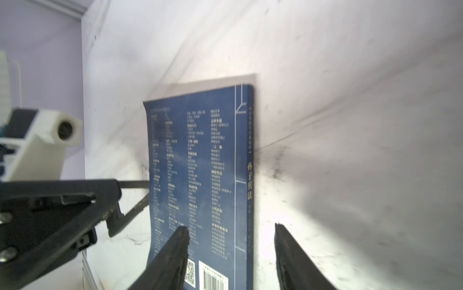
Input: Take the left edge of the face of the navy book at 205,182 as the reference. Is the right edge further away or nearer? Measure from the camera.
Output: Nearer
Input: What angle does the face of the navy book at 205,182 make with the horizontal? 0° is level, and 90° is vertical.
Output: 4 deg
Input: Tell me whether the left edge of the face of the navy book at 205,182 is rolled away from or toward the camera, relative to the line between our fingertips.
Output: Away
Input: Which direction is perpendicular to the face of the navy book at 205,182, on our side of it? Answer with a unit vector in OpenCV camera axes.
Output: x=-0.56, y=0.05, z=-0.83
